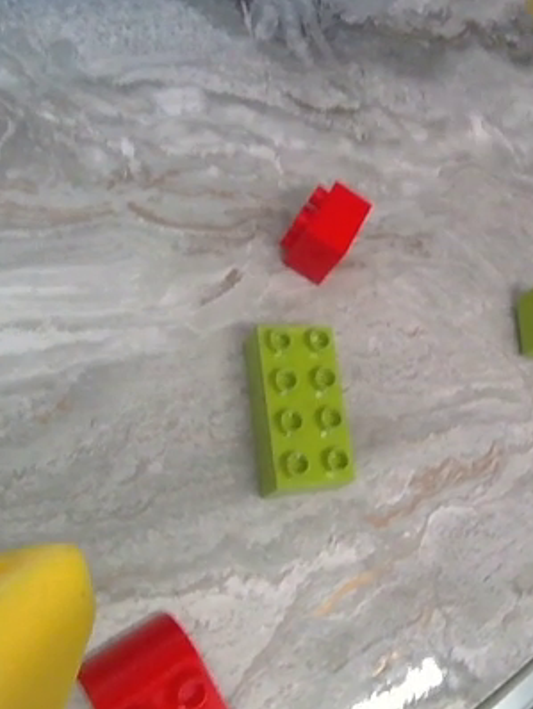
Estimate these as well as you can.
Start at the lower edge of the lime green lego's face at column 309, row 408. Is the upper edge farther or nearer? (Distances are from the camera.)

farther

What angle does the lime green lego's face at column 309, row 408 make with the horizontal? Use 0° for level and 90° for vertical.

4°

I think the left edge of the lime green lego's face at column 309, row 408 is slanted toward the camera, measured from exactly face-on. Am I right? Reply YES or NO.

YES

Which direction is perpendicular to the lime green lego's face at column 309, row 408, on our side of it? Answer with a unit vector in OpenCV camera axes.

x=0.24, y=-0.34, z=-0.91

